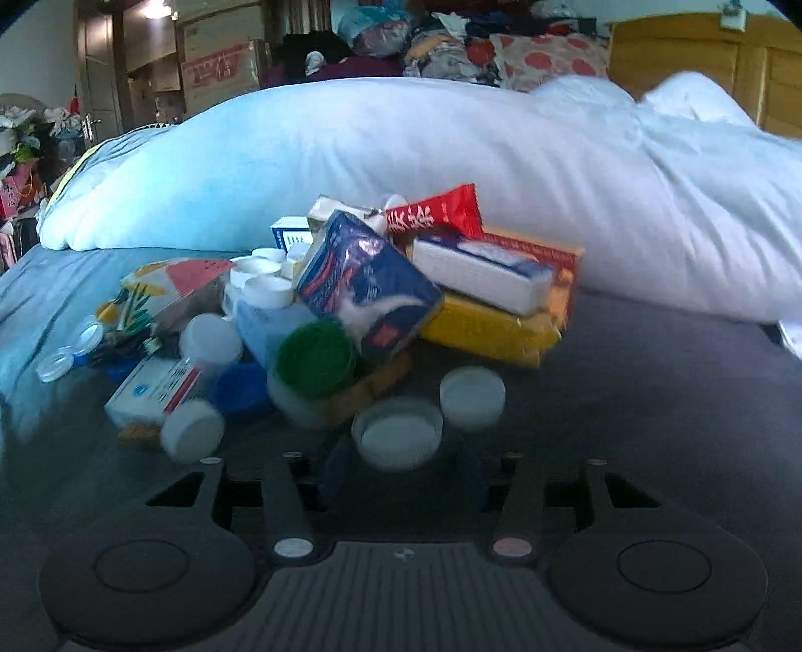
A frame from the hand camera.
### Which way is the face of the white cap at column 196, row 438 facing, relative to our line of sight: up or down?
Down

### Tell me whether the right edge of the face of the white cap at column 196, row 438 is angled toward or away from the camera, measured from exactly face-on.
Away

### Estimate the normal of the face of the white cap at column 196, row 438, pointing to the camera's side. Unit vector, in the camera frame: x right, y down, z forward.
(0.72, 0.19, -0.67)

